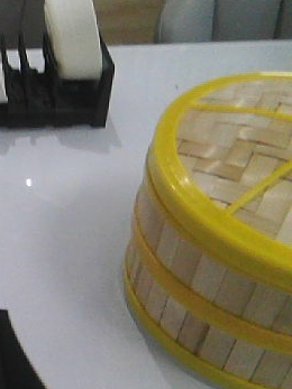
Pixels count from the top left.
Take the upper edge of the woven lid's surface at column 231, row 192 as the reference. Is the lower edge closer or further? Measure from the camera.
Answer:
closer
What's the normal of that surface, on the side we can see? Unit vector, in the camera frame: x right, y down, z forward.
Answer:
x=-0.05, y=-0.64, z=-0.77
